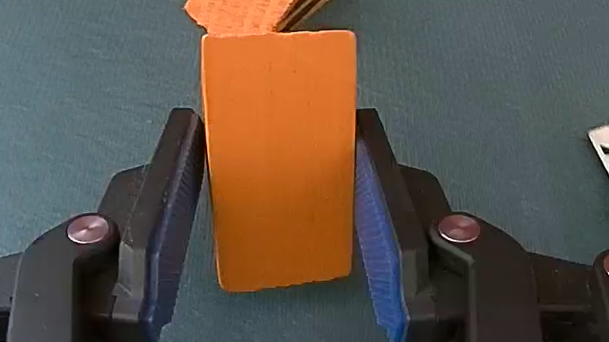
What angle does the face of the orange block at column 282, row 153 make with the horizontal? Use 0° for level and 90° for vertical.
48°
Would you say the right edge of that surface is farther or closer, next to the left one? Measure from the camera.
farther
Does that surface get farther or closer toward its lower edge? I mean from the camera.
farther
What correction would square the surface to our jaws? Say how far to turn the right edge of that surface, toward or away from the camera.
turn it toward the camera by 8°
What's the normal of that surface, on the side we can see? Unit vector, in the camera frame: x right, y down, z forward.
(0.20, 0.43, -0.88)
